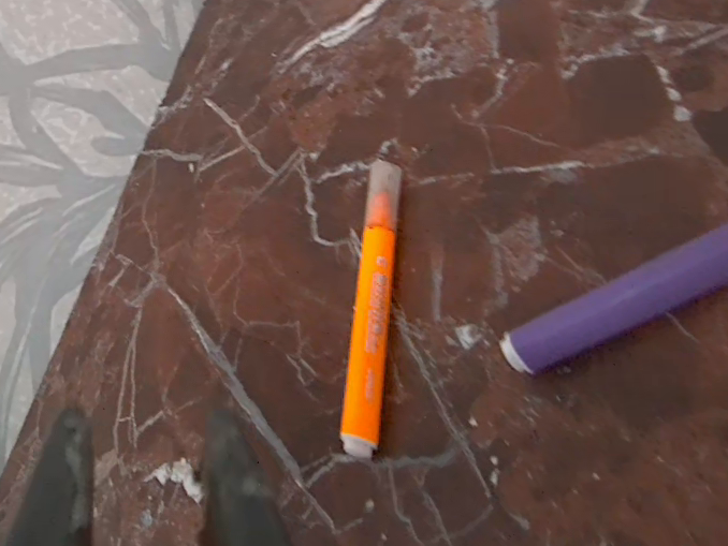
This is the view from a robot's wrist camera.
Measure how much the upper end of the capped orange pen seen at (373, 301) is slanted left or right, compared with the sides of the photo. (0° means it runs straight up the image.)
right by 6°
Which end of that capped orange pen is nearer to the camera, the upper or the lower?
the lower end
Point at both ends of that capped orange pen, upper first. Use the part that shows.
(388, 160) and (357, 457)
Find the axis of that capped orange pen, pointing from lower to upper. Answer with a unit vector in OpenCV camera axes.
[0.15, -0.92, 0.37]
